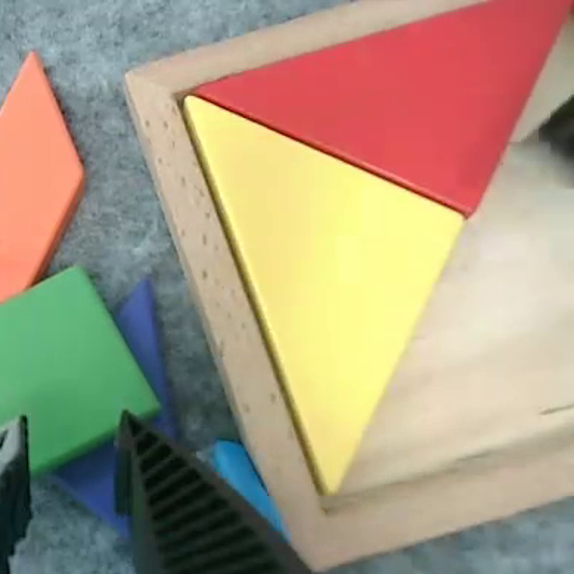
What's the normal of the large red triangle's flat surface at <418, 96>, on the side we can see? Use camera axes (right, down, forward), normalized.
x=0.20, y=-0.31, z=-0.93
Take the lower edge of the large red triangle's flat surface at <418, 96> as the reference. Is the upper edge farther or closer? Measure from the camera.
Farther.
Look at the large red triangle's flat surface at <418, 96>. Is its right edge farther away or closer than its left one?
Farther away.
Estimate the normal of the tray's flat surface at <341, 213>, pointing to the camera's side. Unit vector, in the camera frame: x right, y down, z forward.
x=0.20, y=-0.30, z=-0.93
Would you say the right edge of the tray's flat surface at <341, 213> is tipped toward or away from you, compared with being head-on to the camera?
Away from me.
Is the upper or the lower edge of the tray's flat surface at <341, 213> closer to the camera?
The lower edge.
